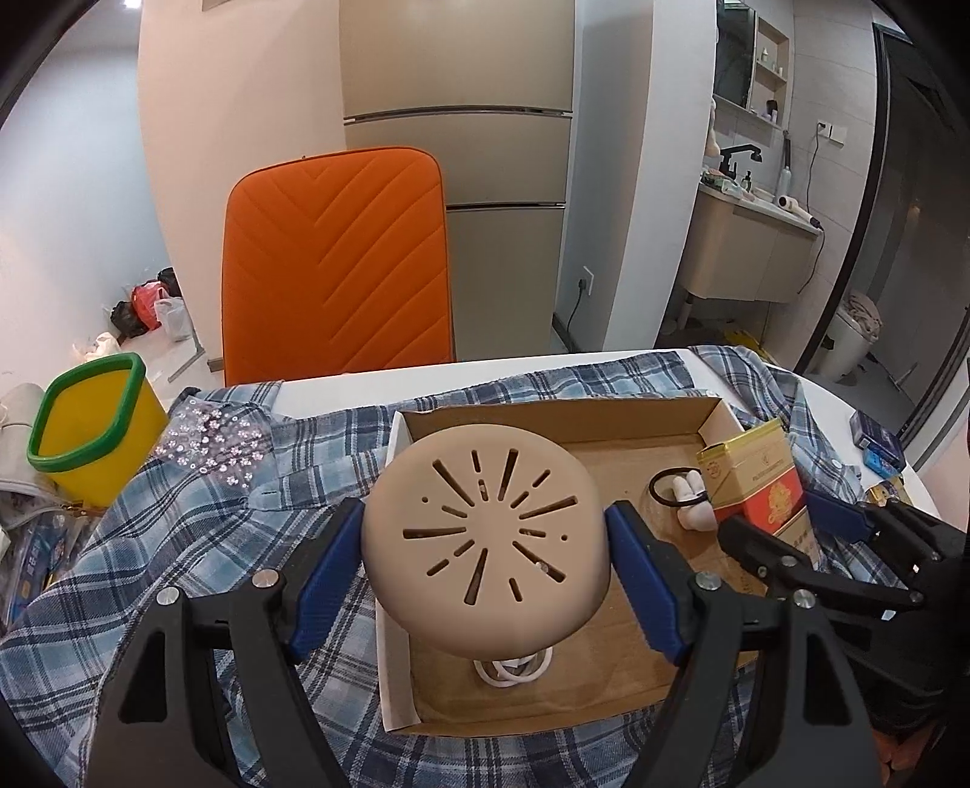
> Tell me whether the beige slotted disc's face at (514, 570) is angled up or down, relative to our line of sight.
Up.
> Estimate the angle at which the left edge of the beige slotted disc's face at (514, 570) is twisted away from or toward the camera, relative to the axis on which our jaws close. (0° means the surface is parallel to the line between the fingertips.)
Toward the camera by 2°.
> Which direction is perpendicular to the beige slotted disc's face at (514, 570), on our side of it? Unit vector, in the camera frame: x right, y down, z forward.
x=0.06, y=-0.72, z=-0.69
